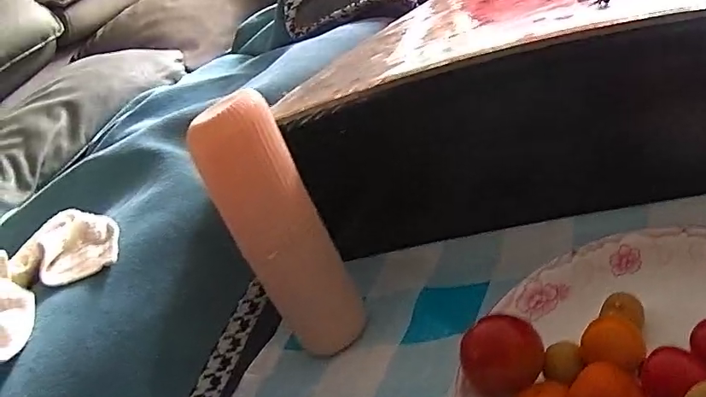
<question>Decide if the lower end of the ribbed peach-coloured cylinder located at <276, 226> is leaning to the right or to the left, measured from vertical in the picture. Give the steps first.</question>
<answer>Ends: lower <343, 349>; upper <220, 100>
Result: To the right.</answer>
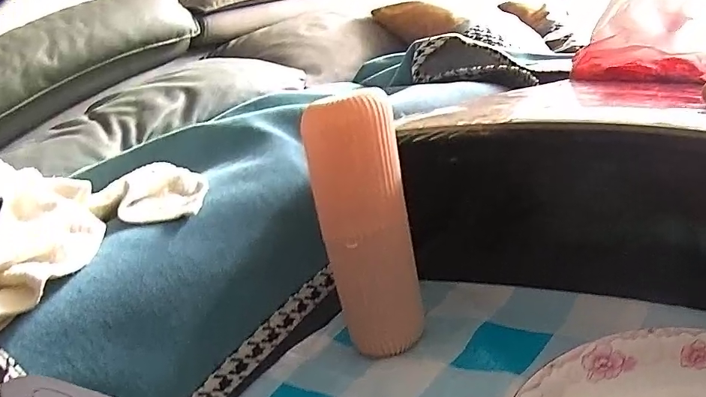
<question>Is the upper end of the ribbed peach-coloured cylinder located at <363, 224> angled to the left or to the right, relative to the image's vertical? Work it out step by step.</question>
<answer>Ends: upper <337, 96>; lower <395, 354>
Result: To the left.</answer>
